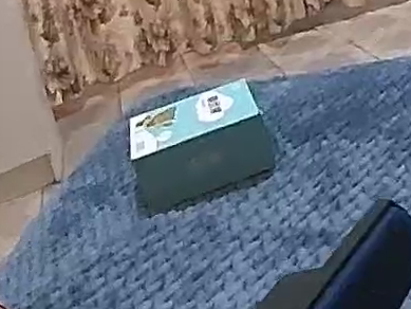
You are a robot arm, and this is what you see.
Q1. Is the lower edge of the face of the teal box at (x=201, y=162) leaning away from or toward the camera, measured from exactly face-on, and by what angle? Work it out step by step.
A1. Normal (right, down, forward): [0.08, 0.40, -0.92]
Result: Away by 24°.

